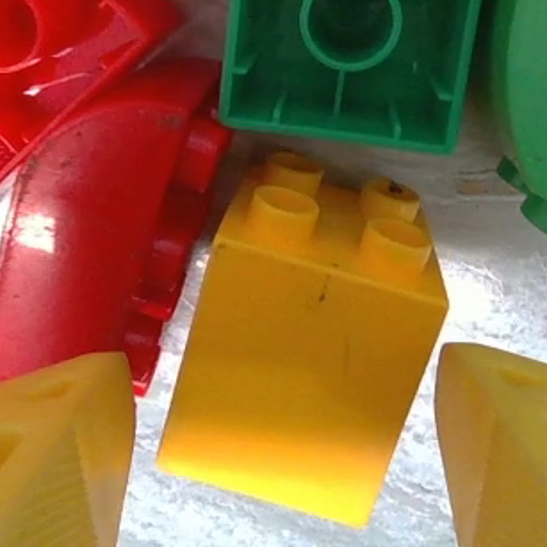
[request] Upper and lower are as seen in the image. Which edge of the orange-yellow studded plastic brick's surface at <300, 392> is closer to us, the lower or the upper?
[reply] upper
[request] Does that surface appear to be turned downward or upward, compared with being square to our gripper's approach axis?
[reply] up
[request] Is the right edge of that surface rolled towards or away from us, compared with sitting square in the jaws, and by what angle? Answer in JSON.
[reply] {"direction": "towards", "degrees": 4}
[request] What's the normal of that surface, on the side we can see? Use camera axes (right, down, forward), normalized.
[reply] (-0.08, 0.43, -0.90)
